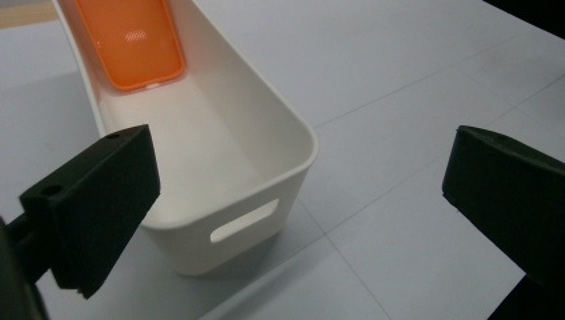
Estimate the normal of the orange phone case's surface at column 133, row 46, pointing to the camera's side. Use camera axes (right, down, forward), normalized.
x=0.47, y=0.33, z=-0.82
